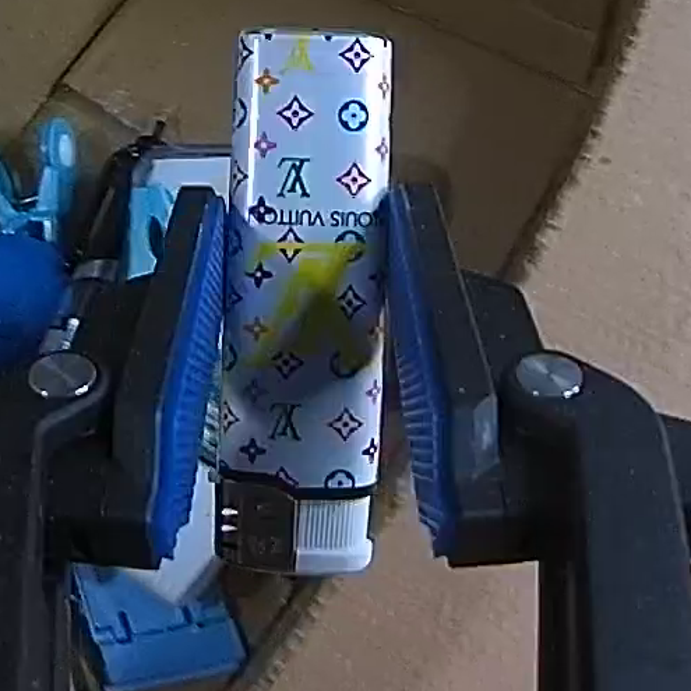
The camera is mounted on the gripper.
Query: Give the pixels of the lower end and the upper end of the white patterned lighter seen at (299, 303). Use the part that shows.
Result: (287, 573) and (310, 29)
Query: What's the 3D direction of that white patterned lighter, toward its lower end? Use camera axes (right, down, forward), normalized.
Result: (-0.04, 0.99, 0.15)
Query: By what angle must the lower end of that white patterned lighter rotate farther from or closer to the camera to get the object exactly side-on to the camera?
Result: Turn it 7° closer to the camera
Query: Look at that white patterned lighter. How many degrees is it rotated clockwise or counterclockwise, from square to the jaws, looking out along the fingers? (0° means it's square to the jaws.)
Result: 3° clockwise
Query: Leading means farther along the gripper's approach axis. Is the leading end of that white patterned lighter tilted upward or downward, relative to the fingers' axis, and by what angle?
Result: 60° upward
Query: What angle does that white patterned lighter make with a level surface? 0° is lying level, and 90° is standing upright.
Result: 20°
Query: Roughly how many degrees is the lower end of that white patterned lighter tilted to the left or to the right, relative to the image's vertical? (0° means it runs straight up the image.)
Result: 2° to the left
